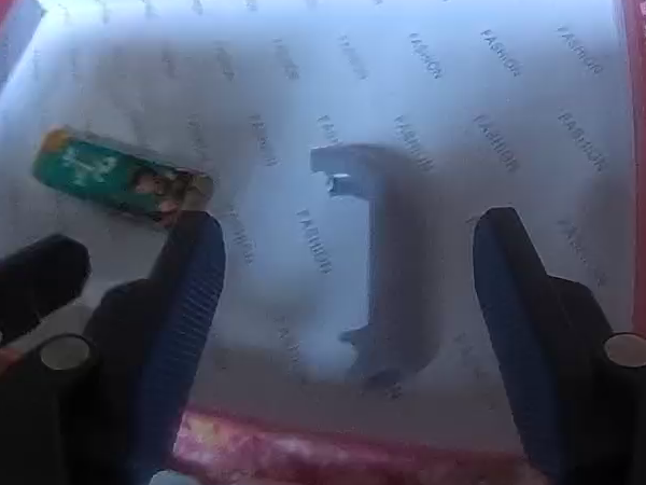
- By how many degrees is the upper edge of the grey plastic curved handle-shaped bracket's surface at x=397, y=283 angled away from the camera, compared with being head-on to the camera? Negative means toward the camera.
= 19
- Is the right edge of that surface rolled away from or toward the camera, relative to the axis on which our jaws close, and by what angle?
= toward the camera by 16 degrees
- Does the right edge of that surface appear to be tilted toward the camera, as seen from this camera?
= yes
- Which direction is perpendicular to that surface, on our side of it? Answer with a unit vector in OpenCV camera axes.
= [-0.31, -0.37, -0.87]
